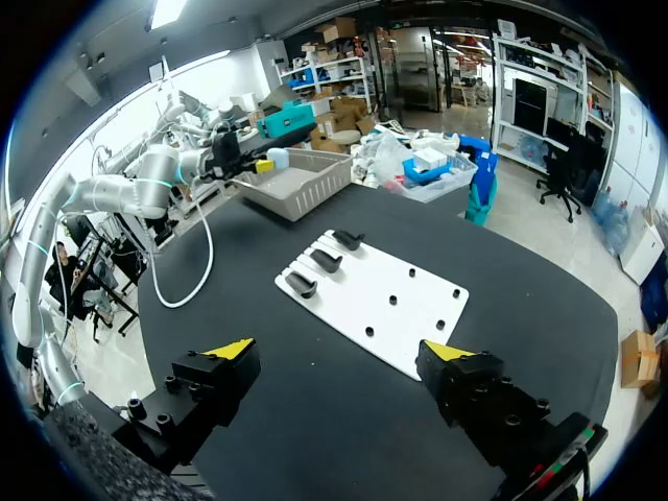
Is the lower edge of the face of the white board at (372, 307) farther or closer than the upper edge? Closer.
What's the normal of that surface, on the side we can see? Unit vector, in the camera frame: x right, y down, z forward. x=-0.21, y=-0.68, z=-0.70
